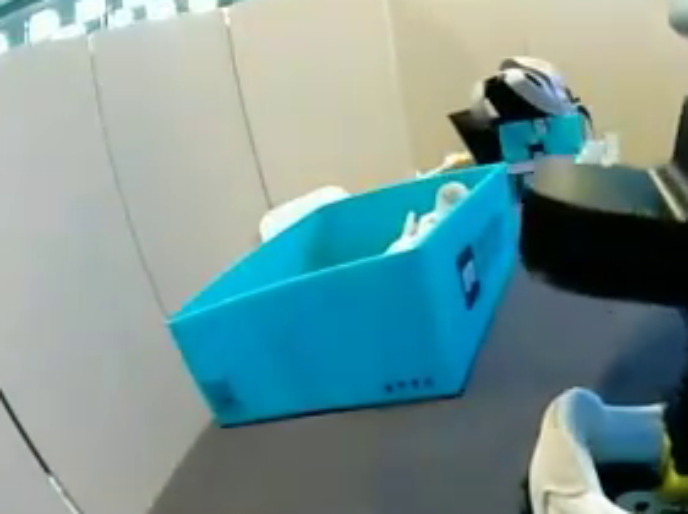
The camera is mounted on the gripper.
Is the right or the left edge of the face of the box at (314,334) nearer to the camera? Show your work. Normal (right, down, forward): (-0.40, 0.38, -0.84)
Result: Right
